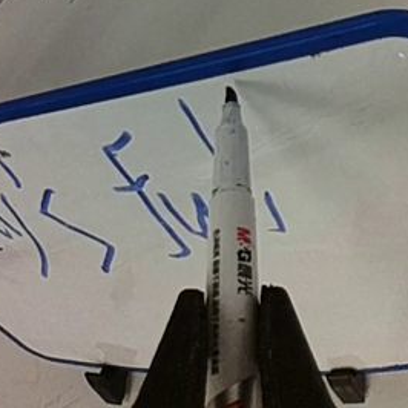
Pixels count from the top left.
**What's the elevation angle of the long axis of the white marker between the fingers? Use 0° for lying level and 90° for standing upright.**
13°.

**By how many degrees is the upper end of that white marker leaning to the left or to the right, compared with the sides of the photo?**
0°.

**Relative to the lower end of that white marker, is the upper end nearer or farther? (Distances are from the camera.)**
Farther.

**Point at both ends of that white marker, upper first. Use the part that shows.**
(230, 88) and (233, 407)

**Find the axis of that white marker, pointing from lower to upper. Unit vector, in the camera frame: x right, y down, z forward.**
(0.03, -0.79, 0.62)

